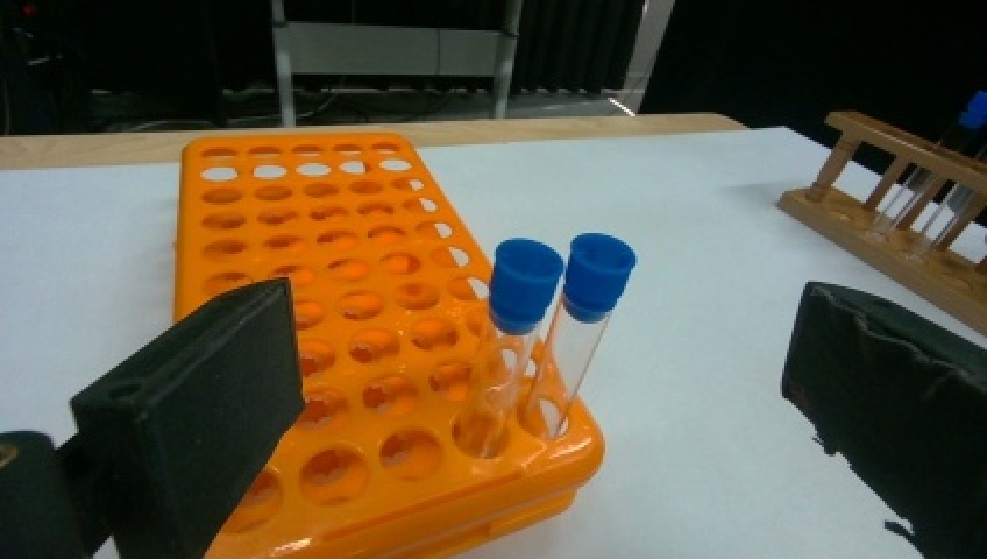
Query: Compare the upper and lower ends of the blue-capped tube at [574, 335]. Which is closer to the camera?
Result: the upper end
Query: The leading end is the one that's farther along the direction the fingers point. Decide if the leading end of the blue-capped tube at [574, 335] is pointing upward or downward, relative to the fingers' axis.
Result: downward
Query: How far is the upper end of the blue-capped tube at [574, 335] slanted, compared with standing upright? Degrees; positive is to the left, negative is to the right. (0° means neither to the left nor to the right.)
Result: 0
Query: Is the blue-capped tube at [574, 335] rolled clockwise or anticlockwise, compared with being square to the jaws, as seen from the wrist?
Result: clockwise
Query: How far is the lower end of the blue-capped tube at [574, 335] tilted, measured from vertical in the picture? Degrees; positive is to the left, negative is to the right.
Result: 20
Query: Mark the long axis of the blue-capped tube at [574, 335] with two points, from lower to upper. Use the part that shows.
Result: [538, 436] and [609, 235]
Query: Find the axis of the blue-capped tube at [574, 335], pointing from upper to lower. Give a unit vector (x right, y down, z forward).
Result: x=-0.14, y=0.76, z=0.64
